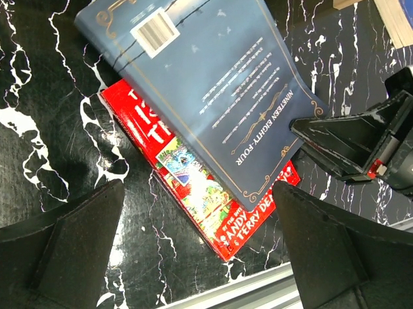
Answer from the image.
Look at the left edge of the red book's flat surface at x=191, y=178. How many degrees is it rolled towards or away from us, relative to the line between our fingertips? towards us by 28 degrees
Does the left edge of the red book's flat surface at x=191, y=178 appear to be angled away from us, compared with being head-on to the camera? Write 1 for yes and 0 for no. 0
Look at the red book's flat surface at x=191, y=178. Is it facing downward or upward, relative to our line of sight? downward
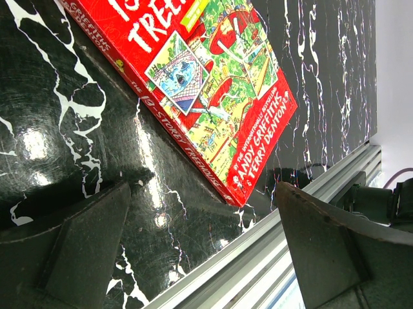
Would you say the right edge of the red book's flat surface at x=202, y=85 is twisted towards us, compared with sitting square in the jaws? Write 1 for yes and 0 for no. 0
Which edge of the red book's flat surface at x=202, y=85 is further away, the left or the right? the right edge
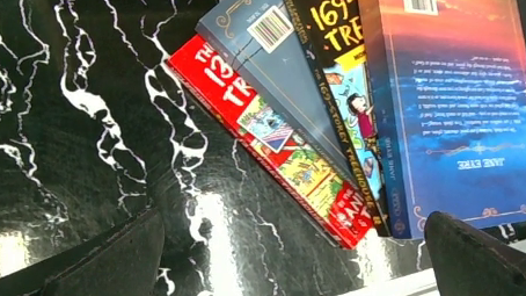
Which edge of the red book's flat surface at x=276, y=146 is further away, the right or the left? the right edge
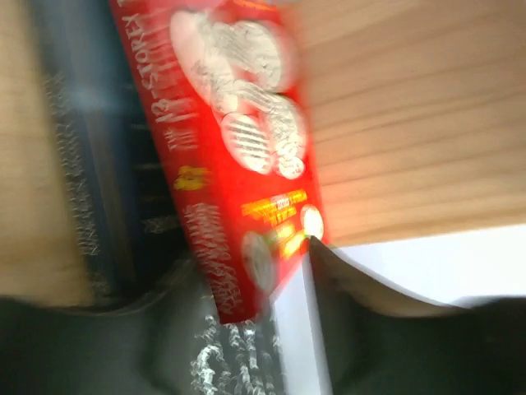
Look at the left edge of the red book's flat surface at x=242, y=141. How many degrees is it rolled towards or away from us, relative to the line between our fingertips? towards us by 57 degrees
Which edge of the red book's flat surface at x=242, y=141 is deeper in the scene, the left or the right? the right edge
